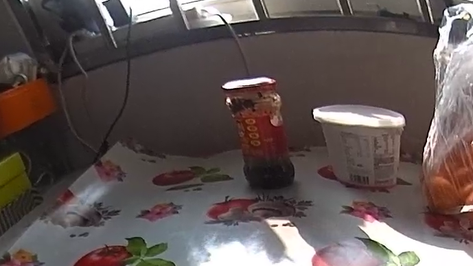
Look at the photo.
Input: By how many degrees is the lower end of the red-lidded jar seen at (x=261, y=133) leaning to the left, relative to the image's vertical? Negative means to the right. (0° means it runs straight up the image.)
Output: -12
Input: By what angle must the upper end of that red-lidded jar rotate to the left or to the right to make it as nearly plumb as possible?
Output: Turn it to the left by 1 degree.
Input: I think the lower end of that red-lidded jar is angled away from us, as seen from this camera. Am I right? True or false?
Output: True.
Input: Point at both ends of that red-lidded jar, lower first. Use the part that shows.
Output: (x=271, y=188) and (x=247, y=78)
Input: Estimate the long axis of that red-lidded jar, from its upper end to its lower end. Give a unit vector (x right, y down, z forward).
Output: [0.17, 0.96, 0.20]
